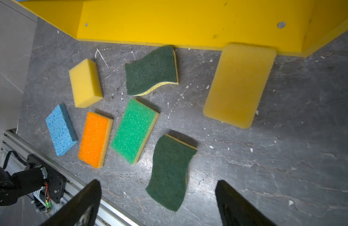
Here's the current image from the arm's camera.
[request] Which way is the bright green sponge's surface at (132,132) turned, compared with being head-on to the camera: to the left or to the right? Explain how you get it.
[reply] Normal (right, down, forward): [-0.25, -0.05, -0.97]
Result: left
